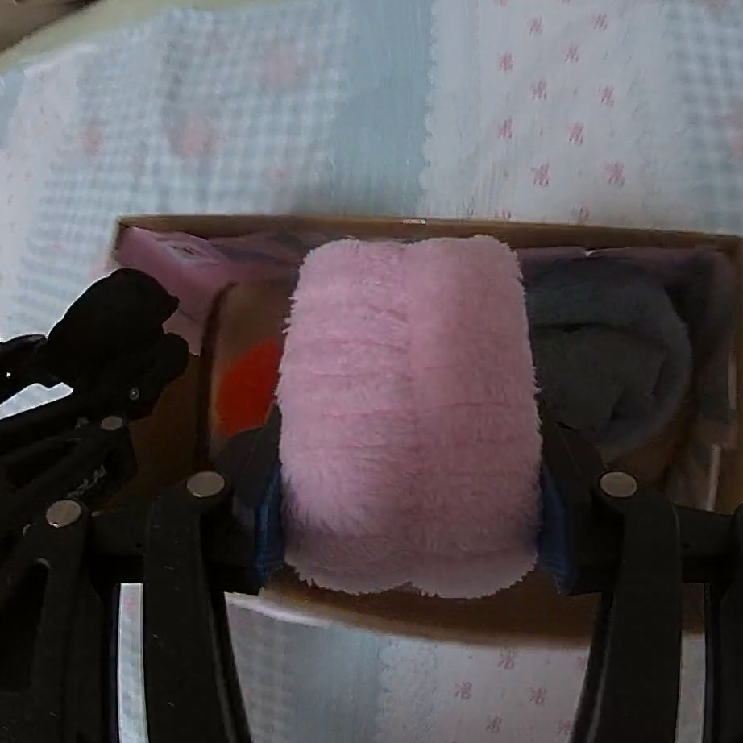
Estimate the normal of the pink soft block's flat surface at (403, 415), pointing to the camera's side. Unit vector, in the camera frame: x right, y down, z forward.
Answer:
[-0.08, -0.31, -0.95]
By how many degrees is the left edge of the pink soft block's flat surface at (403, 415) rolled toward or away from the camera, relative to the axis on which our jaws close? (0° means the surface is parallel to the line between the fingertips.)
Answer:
away by 1 deg
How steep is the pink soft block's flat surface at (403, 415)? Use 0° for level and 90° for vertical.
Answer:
20 deg
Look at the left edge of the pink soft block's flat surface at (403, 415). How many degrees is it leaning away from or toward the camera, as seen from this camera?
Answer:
away by 1 deg
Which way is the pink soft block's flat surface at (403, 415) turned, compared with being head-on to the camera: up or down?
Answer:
up
